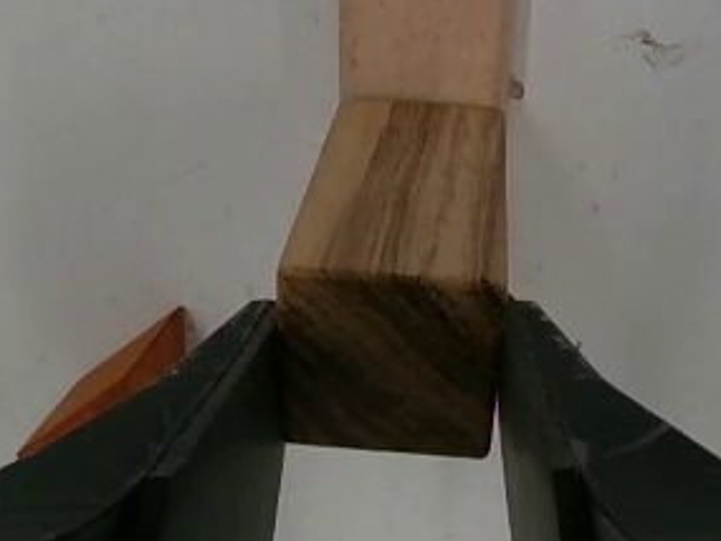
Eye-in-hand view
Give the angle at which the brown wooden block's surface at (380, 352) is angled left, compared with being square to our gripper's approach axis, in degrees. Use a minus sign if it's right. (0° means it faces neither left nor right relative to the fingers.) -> 7
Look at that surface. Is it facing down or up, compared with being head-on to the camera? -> Down
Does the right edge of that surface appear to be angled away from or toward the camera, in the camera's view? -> Toward
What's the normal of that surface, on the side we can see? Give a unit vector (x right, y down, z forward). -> x=-0.17, y=0.51, z=-0.84
